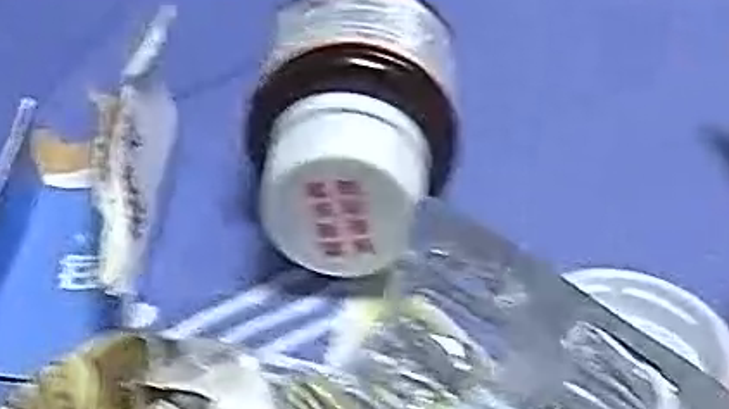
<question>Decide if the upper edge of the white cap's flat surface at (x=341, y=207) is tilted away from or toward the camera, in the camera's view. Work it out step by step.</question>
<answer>Normal (right, down, forward): (-0.09, 0.56, -0.83)
Result: Toward</answer>
